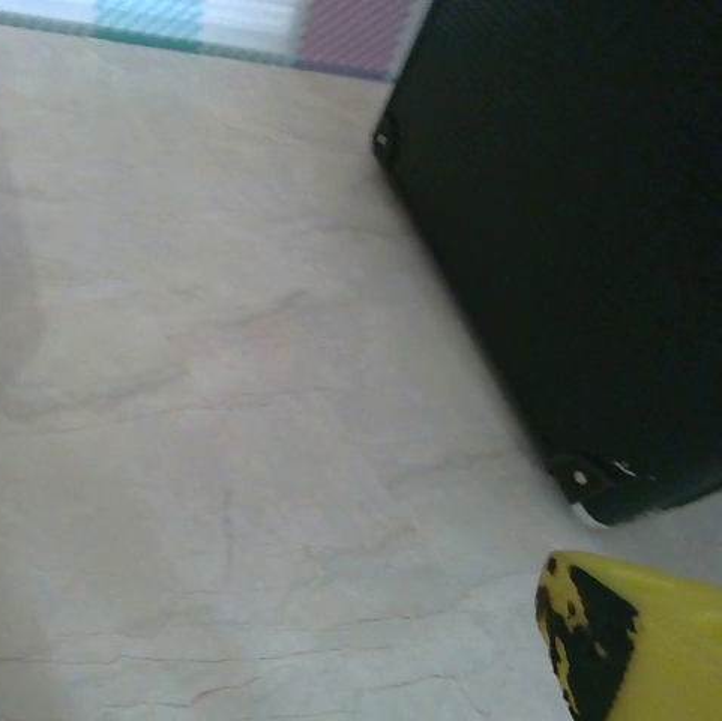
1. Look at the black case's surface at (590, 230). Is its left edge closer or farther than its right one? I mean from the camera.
farther
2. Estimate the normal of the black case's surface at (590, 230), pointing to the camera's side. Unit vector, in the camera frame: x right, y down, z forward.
(-0.88, 0.15, -0.46)
